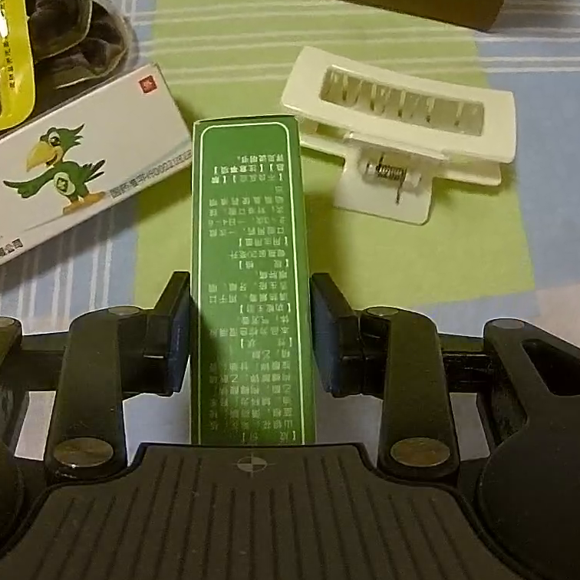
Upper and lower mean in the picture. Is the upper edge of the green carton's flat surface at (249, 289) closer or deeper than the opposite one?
deeper
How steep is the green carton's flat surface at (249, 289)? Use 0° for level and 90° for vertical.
0 deg
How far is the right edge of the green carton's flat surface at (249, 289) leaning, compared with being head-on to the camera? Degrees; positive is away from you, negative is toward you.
-4
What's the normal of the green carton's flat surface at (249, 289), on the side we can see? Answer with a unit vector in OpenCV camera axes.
[0.01, -0.24, -0.97]
